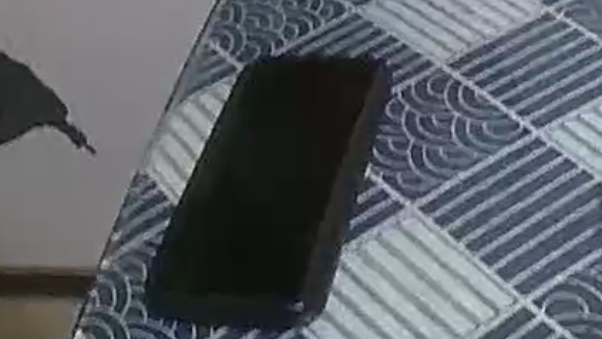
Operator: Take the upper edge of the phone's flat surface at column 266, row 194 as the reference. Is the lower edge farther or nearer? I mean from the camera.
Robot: Nearer
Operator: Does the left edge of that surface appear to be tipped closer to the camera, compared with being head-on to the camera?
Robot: No
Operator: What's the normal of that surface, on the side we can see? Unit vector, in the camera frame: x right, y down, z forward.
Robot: [-0.15, -0.73, -0.67]
